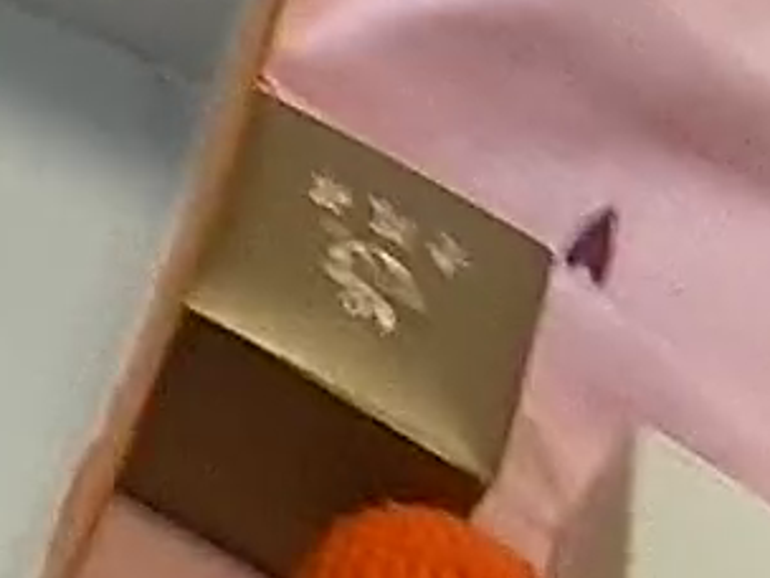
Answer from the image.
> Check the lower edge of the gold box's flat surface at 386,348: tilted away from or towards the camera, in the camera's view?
towards
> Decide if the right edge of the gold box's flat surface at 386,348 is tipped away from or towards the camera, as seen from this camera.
away
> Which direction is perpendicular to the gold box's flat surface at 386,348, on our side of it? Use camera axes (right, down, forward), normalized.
(0.39, -0.63, -0.67)
